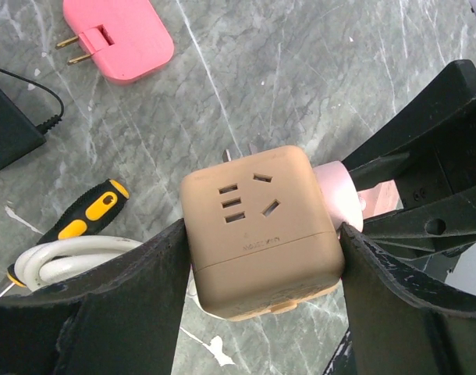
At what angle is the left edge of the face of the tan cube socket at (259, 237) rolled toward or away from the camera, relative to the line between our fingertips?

4 degrees away from the camera

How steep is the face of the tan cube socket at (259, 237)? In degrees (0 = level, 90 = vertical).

42 degrees

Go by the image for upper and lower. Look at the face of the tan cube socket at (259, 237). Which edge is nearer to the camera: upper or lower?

the lower edge

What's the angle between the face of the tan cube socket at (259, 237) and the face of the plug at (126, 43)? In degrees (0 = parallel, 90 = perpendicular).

42 degrees

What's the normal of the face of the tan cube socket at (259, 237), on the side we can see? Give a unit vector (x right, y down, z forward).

x=-0.18, y=-0.39, z=-0.90

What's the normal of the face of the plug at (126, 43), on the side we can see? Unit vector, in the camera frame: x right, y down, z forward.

x=0.42, y=0.00, z=-0.91

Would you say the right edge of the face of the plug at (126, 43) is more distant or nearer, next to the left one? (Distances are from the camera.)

more distant

